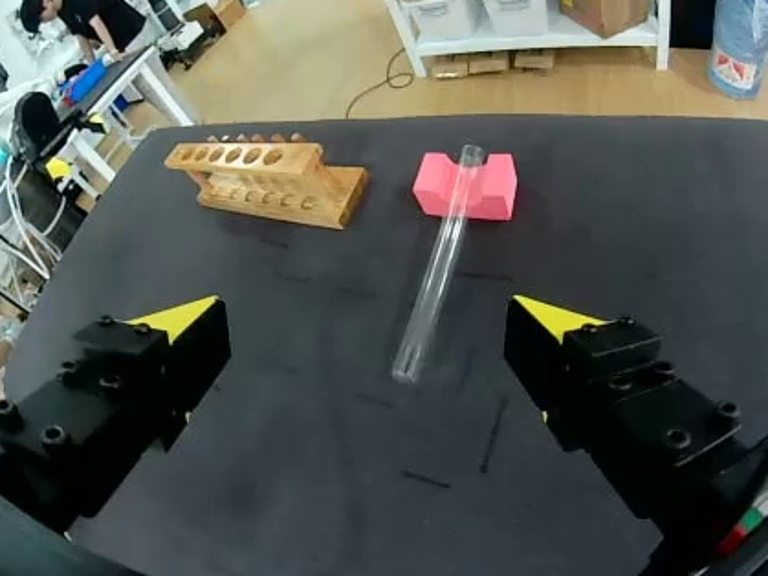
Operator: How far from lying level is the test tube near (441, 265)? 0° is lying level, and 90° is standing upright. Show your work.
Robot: Ends: lower (402, 382); upper (474, 145)
Axis, upper to lower (right, down, forward): (-0.32, 0.94, -0.14)
Up: (-0.35, -0.41, -0.85)
Result: 8 degrees.
